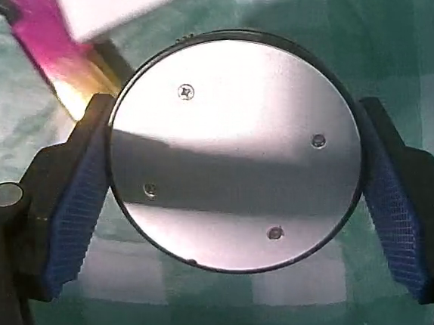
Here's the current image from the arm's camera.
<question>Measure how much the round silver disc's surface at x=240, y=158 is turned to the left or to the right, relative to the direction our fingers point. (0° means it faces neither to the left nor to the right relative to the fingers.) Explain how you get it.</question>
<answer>Normal (right, down, forward): (-0.09, 0.27, -0.96)
Fingers: (0.03, -0.59, 0.81)
Result: 3° to the left</answer>
